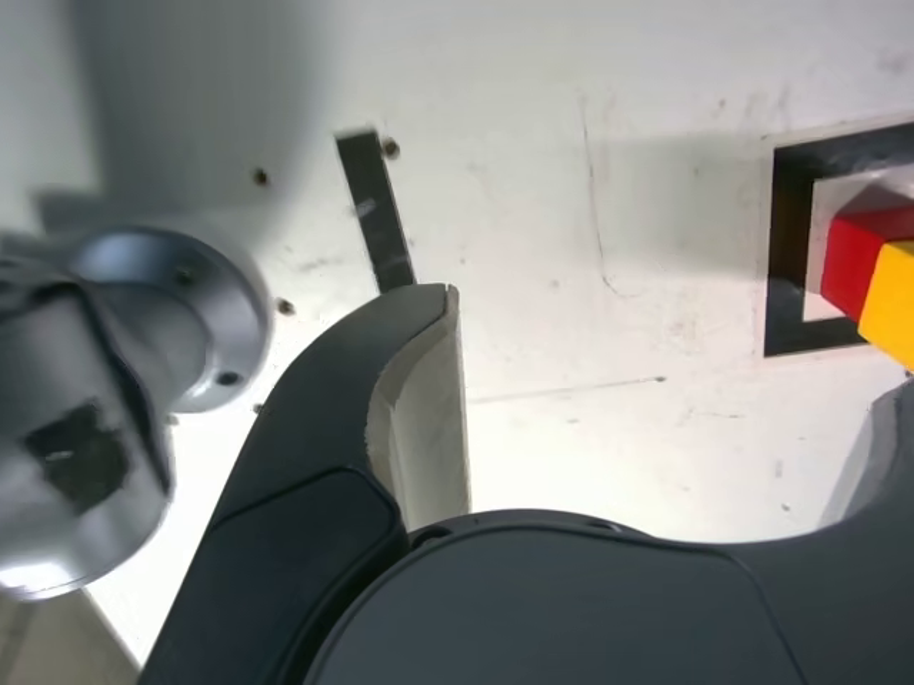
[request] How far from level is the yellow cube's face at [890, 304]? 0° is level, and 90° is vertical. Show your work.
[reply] Normal (right, down, forward): x=-0.98, y=0.14, z=0.11
Up: x=-0.06, y=0.46, z=-0.89
Result: 89 degrees
